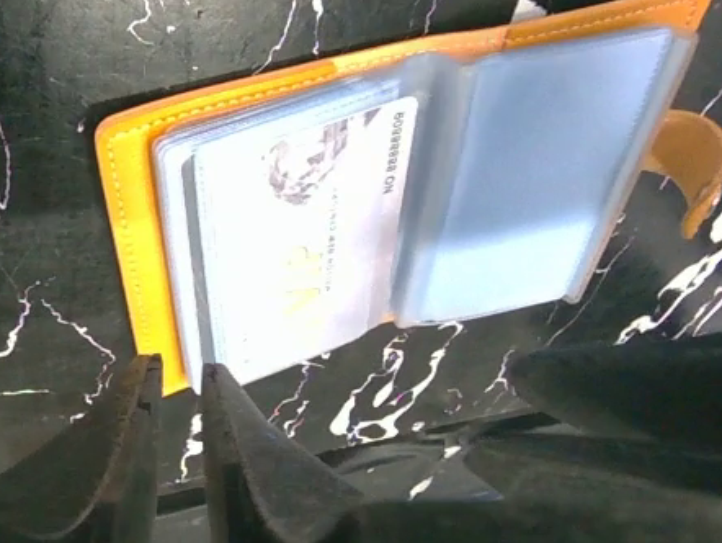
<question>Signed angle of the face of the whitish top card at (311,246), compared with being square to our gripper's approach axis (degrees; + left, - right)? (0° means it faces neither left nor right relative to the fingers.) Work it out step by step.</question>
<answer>Normal (right, down, forward): (0.51, 0.65, -0.57)
Fingers: (-0.15, -0.75, 0.64)
Result: -21</answer>
